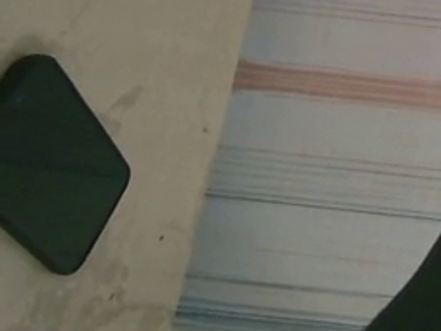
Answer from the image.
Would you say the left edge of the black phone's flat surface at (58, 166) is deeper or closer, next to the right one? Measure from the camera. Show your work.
Normal (right, down, forward): (0.89, 0.21, -0.41)
Result: closer
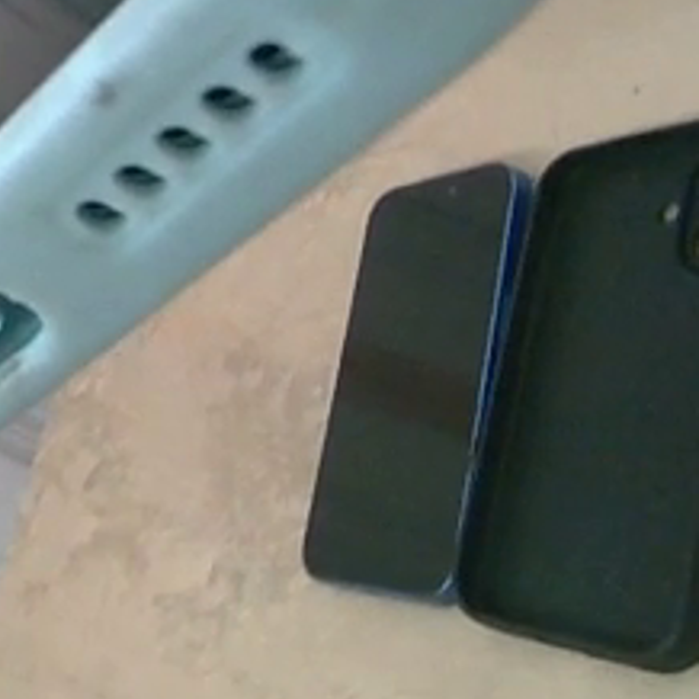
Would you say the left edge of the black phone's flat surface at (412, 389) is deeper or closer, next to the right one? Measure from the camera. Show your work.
Normal (right, down, forward): (-0.77, -0.32, -0.55)
Result: deeper
